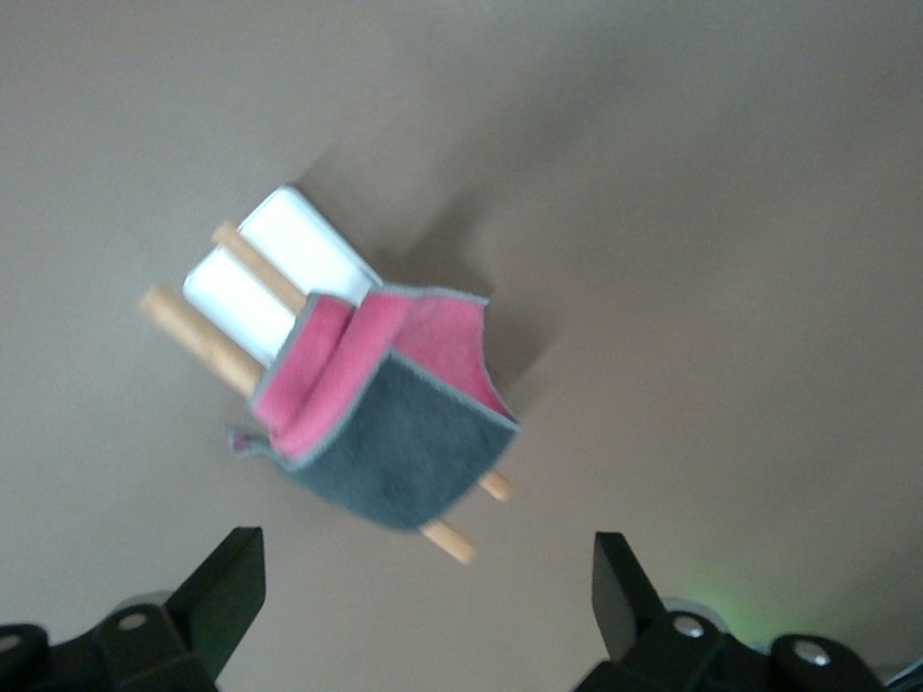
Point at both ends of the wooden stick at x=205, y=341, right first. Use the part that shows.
x=258, y=387 and x=148, y=292
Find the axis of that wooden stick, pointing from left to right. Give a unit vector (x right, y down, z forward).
x=0.64, y=0.69, z=0.34
